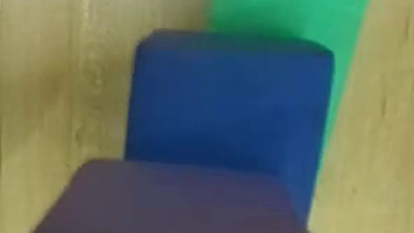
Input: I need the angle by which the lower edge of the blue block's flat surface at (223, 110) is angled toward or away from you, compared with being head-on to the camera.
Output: Away by 4°
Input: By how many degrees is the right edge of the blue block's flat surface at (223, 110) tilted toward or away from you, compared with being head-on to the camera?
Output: Away by 1°
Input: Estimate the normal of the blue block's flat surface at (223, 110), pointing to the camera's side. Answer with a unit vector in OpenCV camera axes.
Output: [0.00, 0.07, -1.00]
